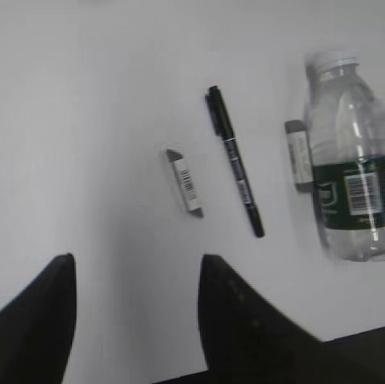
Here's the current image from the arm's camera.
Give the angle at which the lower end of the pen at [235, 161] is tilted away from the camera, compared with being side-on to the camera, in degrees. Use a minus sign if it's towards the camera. 4
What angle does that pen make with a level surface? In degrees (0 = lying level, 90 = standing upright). 0°
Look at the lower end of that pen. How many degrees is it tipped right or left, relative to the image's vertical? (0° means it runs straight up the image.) 19° right
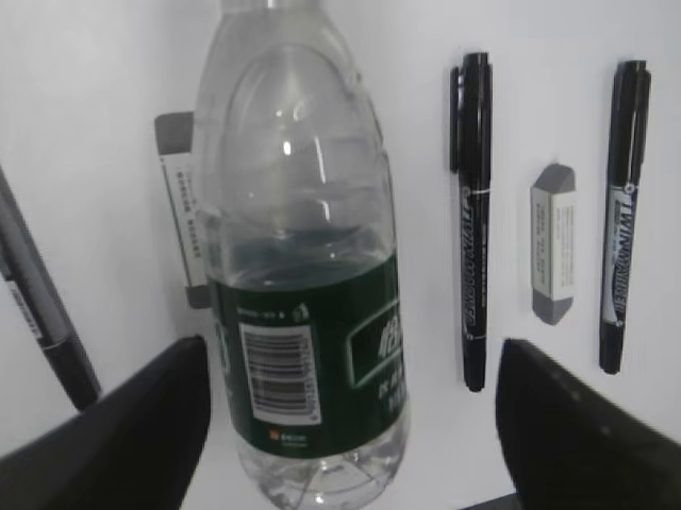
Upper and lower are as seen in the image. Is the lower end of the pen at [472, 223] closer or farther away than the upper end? Farther away
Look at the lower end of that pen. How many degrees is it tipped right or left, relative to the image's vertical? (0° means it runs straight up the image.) 1° right
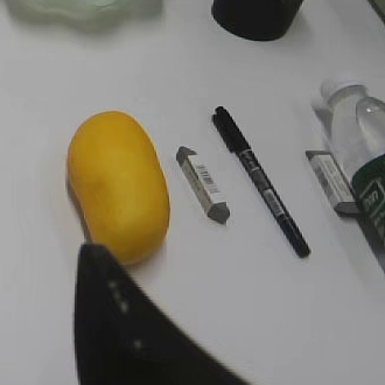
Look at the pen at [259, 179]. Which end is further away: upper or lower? Upper
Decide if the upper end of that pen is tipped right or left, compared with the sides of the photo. Left
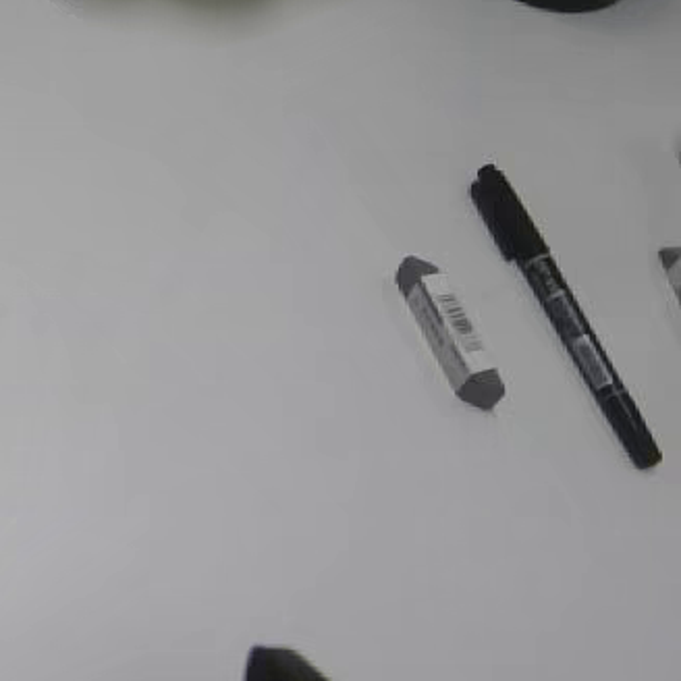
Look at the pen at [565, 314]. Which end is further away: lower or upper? Upper
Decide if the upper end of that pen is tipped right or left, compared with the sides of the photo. Left
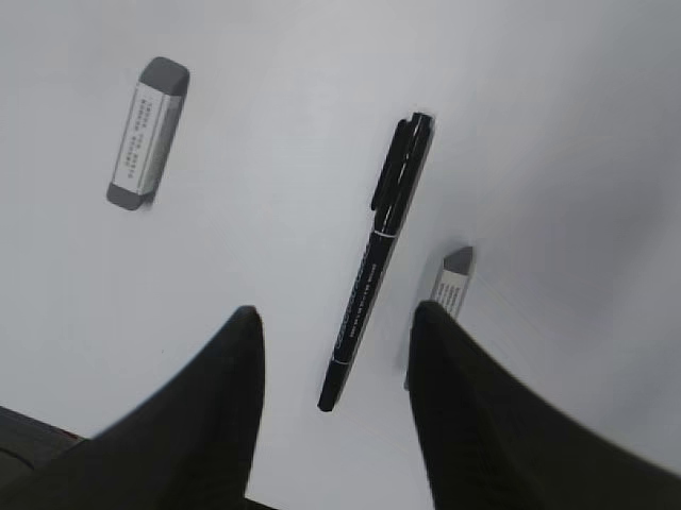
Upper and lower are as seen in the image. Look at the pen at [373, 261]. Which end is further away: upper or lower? Lower
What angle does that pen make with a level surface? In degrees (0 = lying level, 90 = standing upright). 0°
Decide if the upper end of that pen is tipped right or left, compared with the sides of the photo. Right
